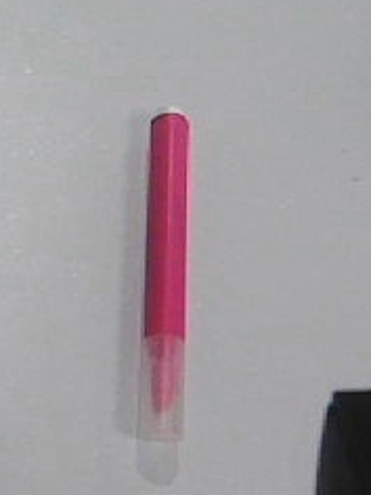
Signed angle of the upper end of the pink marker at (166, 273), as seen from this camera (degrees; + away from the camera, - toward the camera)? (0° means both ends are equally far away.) 23
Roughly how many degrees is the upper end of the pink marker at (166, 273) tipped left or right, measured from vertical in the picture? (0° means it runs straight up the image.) right by 1 degree
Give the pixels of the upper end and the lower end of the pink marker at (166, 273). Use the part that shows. (170, 110) and (162, 440)
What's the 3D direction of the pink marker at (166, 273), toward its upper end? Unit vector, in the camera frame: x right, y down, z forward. x=0.01, y=-0.91, z=0.40
